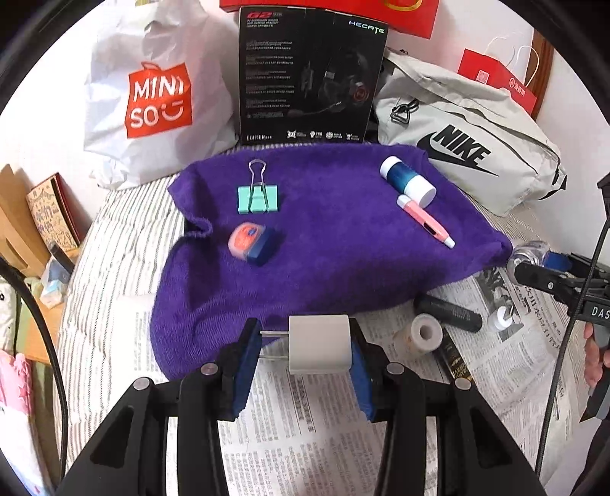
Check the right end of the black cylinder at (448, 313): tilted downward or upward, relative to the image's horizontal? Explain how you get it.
Ends: right (482, 326); left (414, 299)
Result: Down.
